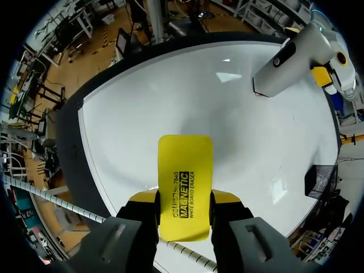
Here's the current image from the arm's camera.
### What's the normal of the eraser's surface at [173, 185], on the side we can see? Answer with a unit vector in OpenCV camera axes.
x=0.00, y=-0.22, z=-0.97

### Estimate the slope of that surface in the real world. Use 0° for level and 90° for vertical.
6 degrees

